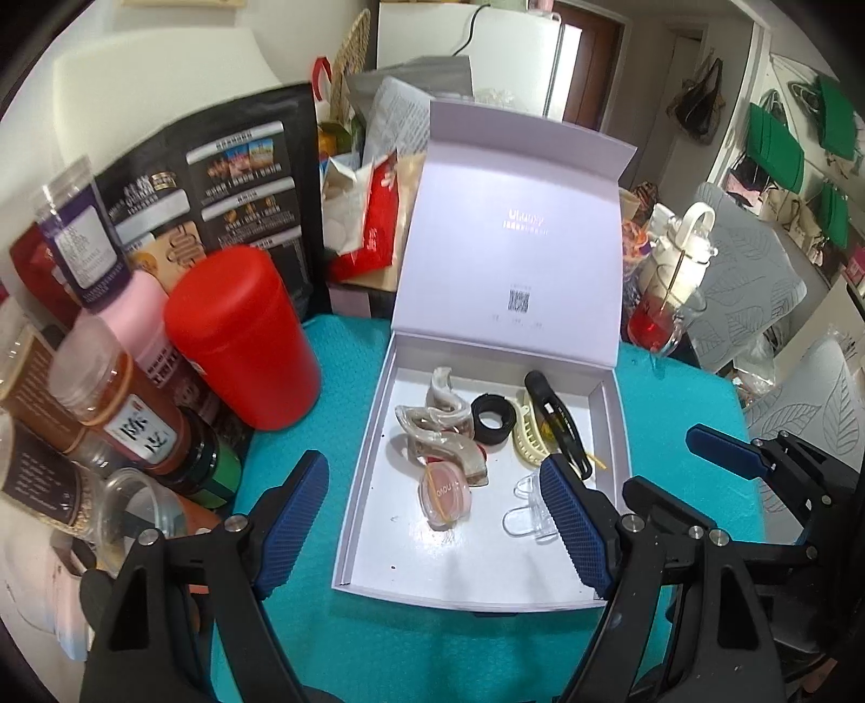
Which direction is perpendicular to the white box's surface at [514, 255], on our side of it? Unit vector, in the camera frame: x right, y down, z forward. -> (-0.02, -0.07, -1.00)
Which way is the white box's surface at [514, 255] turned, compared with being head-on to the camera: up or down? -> Up
